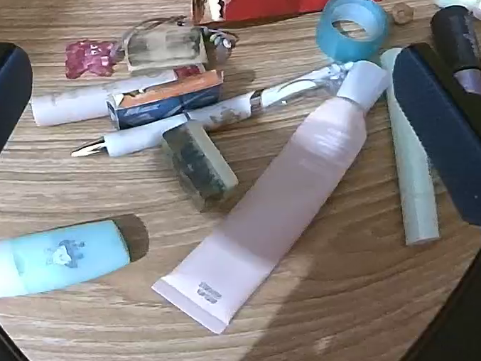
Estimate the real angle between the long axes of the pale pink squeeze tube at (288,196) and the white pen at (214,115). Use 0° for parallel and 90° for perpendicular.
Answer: 31°.
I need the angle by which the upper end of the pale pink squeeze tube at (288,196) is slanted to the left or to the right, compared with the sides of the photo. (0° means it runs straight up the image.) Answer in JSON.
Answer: {"direction": "right", "degrees": 36}
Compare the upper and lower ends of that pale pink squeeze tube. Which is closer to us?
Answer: The lower end.
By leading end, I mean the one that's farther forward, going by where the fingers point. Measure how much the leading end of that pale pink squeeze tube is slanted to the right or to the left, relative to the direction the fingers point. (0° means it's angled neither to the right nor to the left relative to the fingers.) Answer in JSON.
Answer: {"direction": "right", "degrees": 41}
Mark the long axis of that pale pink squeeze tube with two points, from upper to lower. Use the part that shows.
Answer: (373,62) and (187,315)
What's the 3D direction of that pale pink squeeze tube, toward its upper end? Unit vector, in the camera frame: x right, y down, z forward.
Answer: [0.58, -0.77, 0.26]
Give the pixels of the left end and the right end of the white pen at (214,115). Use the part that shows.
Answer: (71,152) and (354,65)
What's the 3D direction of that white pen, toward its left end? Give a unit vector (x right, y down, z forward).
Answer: [-0.91, 0.34, -0.24]
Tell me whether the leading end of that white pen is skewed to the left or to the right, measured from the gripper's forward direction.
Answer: Right.
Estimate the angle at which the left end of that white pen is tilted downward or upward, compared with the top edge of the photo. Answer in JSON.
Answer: {"direction": "down", "degrees": 17}
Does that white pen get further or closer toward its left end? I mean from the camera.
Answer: Closer.
